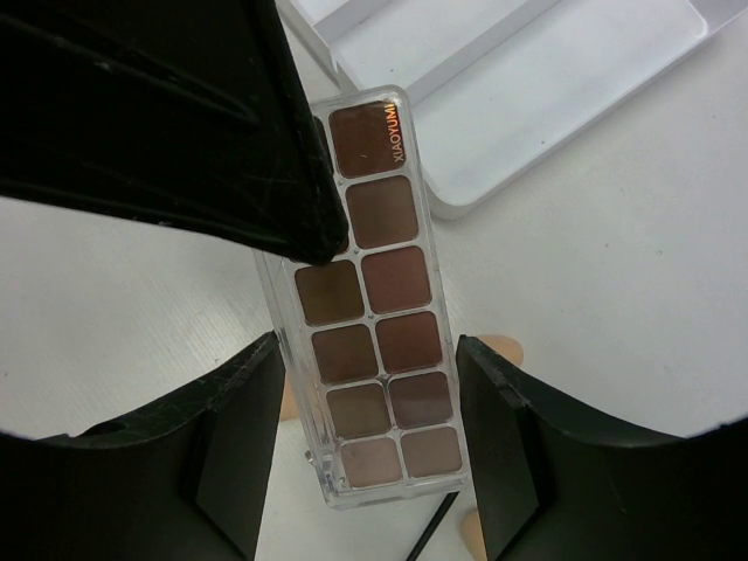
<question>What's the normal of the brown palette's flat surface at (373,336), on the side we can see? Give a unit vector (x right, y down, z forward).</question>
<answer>x=0.01, y=0.22, z=-0.97</answer>
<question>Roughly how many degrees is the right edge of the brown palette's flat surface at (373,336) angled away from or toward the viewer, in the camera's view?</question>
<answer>away by 1 degree</answer>
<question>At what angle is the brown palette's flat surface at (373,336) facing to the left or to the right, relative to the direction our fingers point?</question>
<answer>right by 1 degree</answer>
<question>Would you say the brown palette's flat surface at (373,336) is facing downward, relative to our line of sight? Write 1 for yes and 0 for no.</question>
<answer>1</answer>
